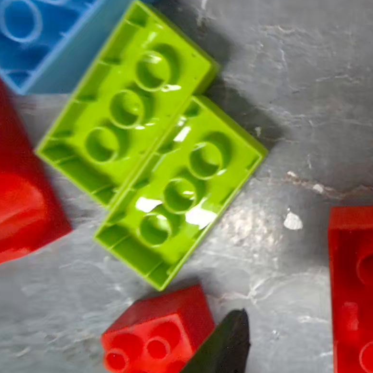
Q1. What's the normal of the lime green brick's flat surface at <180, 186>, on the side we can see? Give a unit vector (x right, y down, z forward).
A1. [-0.47, 0.29, -0.84]

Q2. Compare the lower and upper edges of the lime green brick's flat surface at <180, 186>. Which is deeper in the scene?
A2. lower

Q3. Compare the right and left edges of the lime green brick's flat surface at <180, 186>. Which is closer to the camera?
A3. right

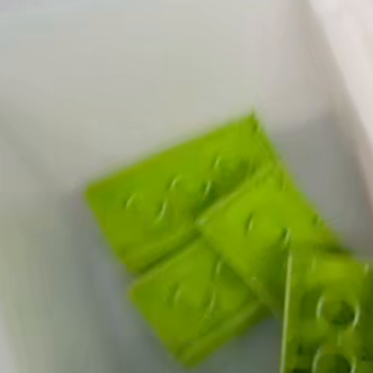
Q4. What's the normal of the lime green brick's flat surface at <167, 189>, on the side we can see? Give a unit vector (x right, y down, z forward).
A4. [-0.28, -0.48, -0.83]

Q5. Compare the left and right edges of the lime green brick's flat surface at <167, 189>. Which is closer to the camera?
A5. right

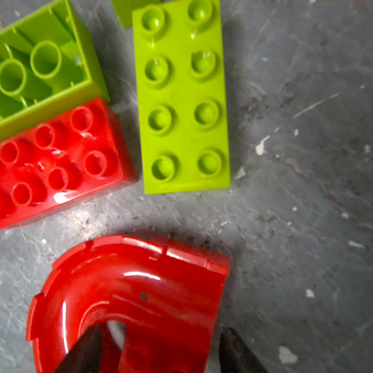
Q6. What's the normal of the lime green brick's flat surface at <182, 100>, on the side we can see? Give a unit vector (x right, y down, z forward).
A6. [-0.03, -0.04, -1.00]

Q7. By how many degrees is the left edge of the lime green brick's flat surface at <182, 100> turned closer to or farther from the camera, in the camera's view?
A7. farther by 4°

